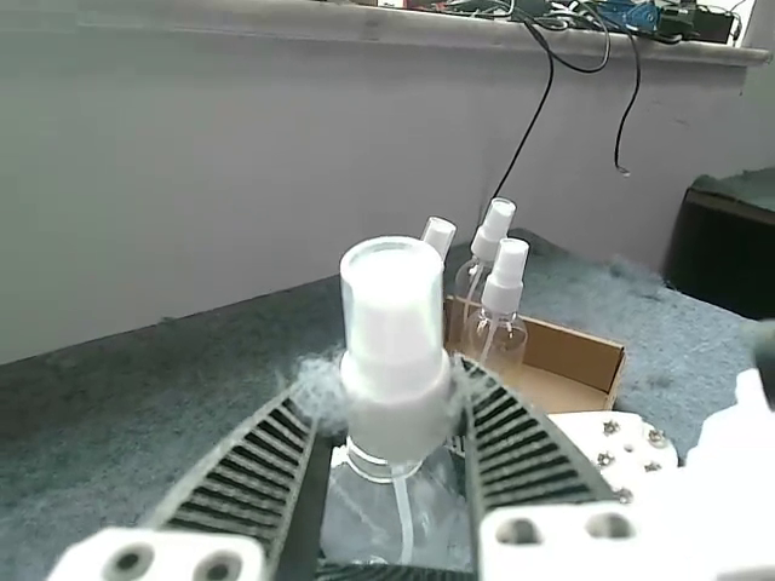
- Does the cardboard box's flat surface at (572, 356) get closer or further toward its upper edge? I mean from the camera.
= Closer.
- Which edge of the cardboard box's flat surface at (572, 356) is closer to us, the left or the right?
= Right.
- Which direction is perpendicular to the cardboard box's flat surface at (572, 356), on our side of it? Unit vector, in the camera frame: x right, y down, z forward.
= (-0.49, 0.29, -0.82)
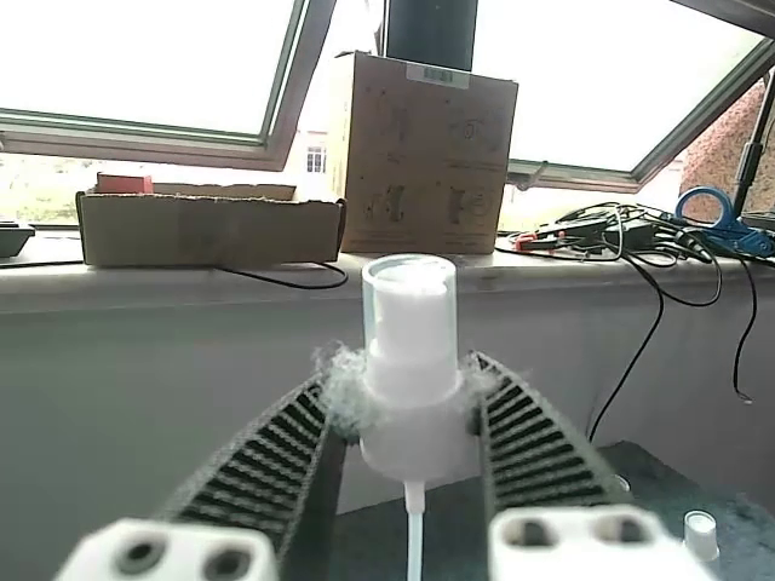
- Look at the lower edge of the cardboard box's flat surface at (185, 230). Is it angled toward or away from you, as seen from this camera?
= Away.
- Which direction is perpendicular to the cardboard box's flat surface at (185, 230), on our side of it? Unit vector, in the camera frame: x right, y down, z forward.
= (0.31, 0.40, -0.86)
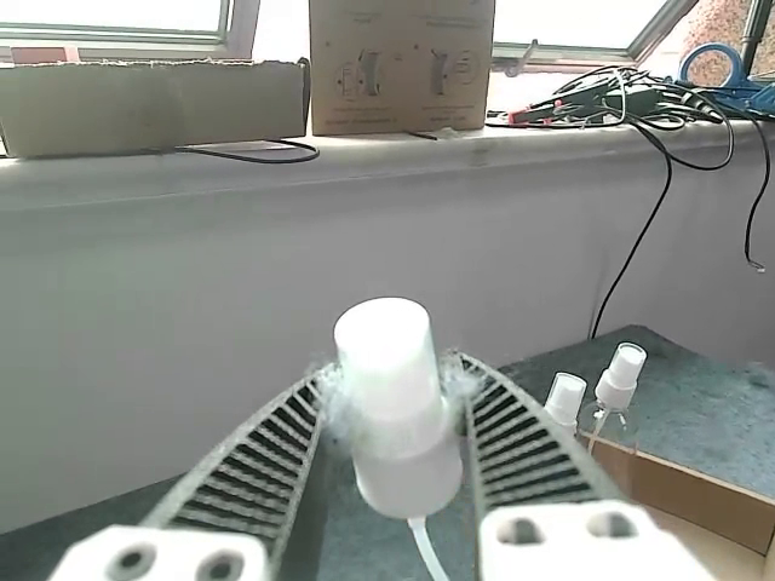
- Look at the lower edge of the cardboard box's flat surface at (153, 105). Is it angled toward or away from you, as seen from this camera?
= Away.
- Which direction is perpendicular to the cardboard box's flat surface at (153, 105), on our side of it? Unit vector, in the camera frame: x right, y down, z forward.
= (0.42, 0.42, -0.80)
